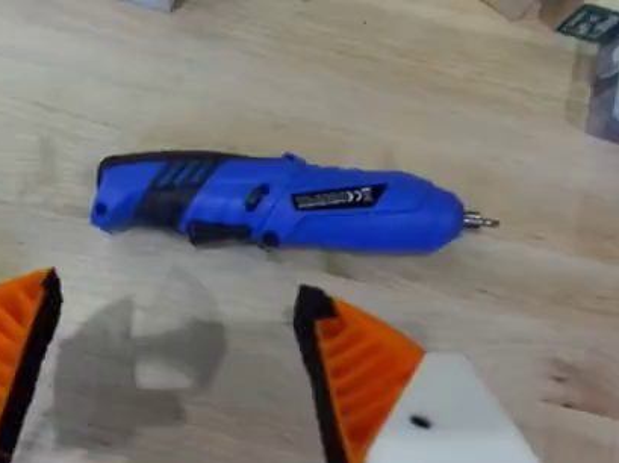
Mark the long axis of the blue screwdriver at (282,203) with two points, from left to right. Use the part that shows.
(93,182) and (498,228)
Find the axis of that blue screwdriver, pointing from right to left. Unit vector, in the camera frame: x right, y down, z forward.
(-0.98, -0.12, -0.18)
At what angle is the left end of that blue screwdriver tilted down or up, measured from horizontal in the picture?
Up by 6°.
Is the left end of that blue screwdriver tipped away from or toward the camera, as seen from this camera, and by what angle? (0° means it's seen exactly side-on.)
Toward by 8°.
